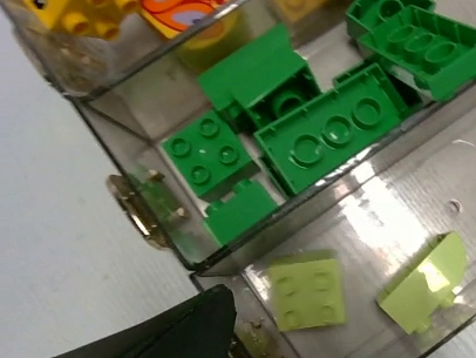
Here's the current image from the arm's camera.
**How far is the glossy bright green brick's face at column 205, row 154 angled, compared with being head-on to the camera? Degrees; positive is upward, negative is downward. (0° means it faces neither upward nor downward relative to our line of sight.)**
16

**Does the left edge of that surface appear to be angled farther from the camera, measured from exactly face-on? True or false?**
true

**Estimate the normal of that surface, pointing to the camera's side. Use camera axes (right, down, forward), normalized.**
(-0.24, -0.22, -0.95)

